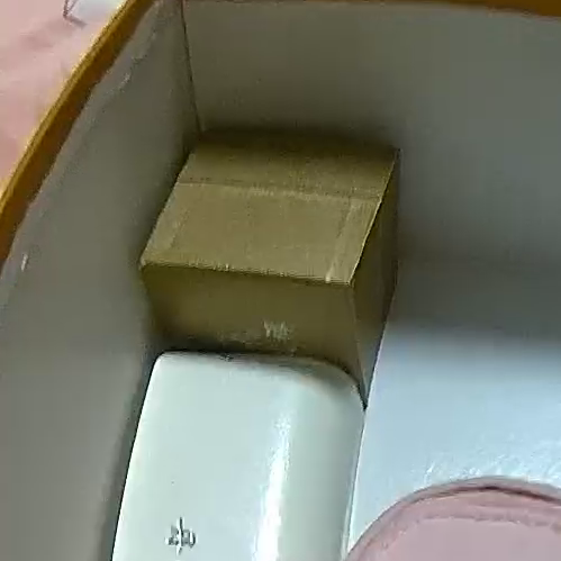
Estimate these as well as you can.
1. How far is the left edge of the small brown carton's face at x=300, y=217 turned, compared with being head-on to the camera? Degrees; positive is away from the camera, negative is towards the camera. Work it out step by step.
Normal (right, down, forward): x=-0.13, y=-0.57, z=-0.81
Result: 7
